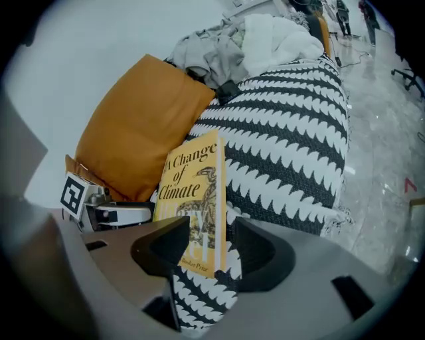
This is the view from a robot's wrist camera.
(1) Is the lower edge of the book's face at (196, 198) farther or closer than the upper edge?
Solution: closer
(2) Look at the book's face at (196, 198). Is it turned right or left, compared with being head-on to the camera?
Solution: left
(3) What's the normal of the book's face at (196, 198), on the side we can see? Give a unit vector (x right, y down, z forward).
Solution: x=-0.53, y=-0.40, z=-0.75
